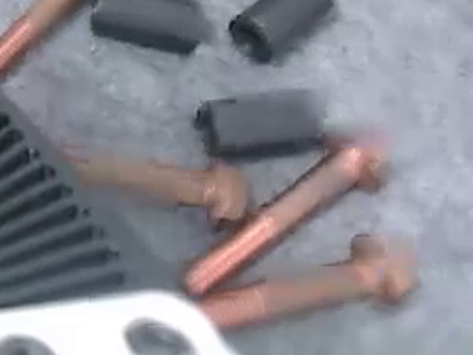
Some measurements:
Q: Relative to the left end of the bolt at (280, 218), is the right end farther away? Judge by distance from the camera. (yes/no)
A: Yes.
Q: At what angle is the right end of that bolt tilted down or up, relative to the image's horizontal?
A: Up by 37 degrees.
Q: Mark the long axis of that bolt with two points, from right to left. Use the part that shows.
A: (377, 144) and (186, 289)
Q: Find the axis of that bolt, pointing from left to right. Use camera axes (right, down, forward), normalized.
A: (0.72, -0.56, 0.41)
